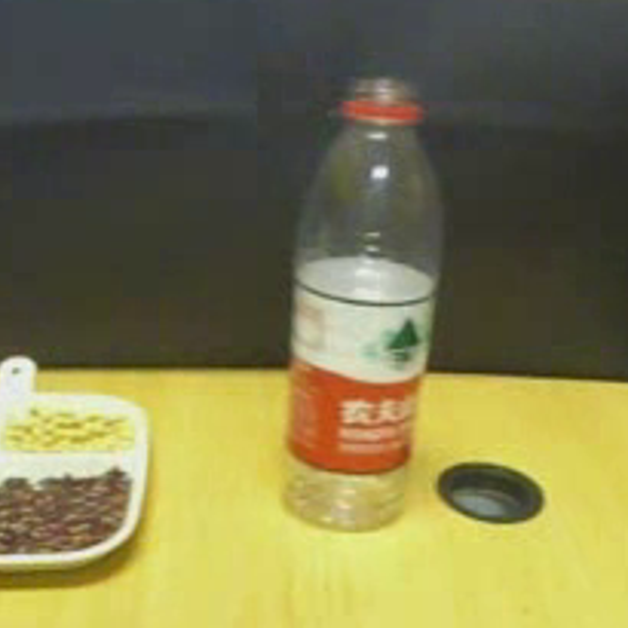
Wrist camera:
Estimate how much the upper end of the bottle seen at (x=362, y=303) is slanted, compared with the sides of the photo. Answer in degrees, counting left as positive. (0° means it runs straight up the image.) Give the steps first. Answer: Ends: upper (x=383, y=79); lower (x=333, y=527)
Result: -6
